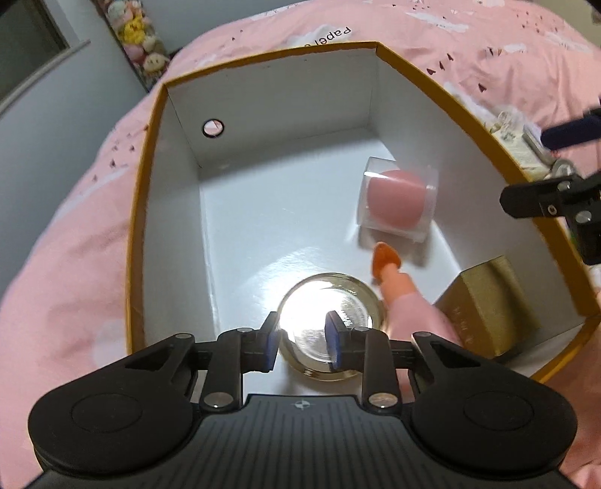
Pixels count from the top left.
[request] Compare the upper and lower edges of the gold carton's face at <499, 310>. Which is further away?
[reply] upper
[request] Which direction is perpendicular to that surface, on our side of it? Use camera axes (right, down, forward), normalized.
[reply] (-0.20, -0.55, -0.81)
